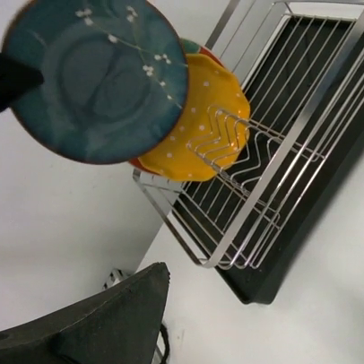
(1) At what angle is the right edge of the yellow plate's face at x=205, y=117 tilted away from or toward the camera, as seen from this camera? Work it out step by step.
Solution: Normal (right, down, forward): [0.05, 0.23, -0.97]
Result: 6 degrees away
